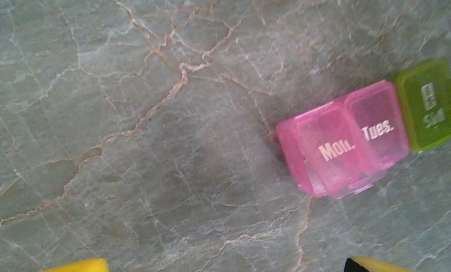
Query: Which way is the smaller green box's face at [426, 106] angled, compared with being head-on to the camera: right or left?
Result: right
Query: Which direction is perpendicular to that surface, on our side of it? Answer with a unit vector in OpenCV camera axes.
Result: x=0.13, y=-0.01, z=-0.99
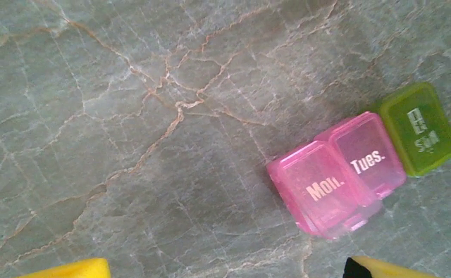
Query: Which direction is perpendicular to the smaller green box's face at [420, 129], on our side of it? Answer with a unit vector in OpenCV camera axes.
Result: x=0.04, y=-0.05, z=-1.00
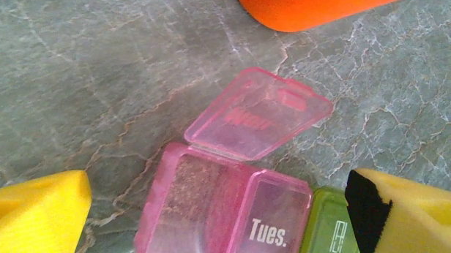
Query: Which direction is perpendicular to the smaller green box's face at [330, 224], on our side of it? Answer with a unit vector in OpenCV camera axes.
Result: x=0.36, y=0.11, z=-0.93
